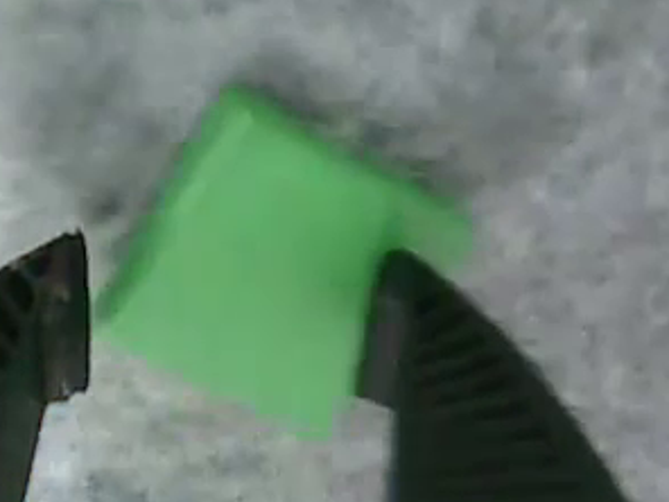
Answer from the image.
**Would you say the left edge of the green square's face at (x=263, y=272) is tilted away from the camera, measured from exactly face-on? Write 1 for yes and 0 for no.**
0

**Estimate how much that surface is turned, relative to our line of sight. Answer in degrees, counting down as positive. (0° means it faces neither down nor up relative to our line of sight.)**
36

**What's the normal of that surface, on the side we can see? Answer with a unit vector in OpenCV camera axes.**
[0.21, 0.56, -0.80]

